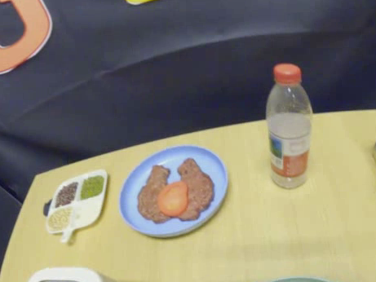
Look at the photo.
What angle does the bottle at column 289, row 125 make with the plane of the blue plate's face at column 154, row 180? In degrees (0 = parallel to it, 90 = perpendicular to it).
81 deg

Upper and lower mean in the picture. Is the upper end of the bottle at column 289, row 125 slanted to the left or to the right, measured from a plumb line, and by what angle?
0 deg

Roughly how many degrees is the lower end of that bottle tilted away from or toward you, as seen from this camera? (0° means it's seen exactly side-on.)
Away by 33 deg

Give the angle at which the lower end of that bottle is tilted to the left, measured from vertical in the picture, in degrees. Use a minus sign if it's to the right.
-2

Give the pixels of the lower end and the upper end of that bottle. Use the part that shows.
column 289, row 188 and column 285, row 63

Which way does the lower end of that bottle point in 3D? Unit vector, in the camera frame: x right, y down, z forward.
[0.25, 0.82, 0.52]

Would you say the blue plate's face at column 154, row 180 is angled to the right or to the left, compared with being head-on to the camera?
Left

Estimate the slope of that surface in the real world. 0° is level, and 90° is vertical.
3 deg

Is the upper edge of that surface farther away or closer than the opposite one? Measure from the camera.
Farther away

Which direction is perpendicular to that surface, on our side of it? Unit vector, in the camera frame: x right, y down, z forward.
[-0.30, -0.72, -0.63]

